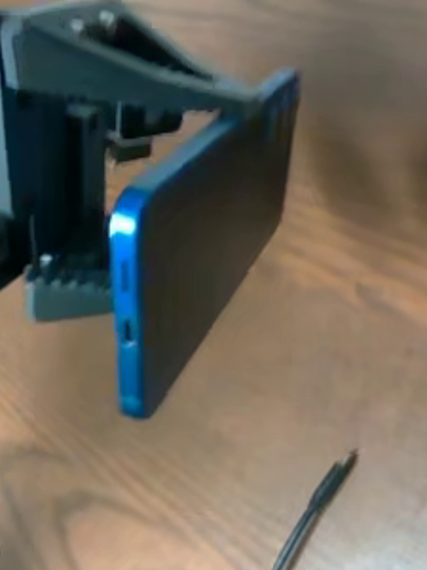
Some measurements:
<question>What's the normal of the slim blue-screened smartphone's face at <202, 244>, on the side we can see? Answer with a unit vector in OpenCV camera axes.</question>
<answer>[0.92, 0.23, -0.32]</answer>
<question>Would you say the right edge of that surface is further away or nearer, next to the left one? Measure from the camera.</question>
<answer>Further away.</answer>
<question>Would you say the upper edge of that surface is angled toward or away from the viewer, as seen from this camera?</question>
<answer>Toward.</answer>
